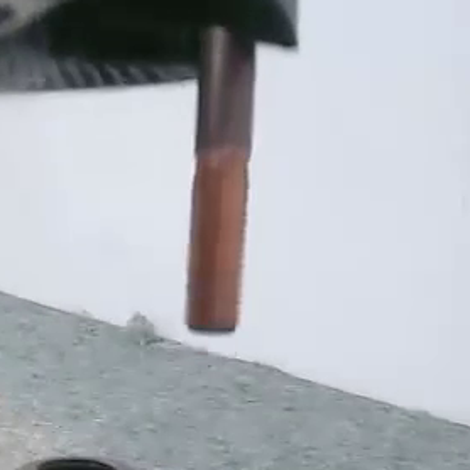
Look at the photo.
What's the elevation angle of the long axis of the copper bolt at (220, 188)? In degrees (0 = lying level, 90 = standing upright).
79 degrees
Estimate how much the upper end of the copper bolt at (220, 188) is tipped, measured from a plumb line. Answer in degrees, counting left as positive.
2
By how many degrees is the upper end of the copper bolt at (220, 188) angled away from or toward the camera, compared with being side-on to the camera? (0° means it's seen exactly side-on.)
4 degrees away
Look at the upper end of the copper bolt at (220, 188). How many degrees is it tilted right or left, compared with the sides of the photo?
3 degrees right
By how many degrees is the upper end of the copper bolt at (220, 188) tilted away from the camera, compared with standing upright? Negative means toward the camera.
11
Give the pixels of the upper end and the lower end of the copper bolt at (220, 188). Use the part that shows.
(229, 27) and (212, 331)
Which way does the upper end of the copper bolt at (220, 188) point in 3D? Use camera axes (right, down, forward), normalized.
x=0.04, y=-1.00, z=0.01
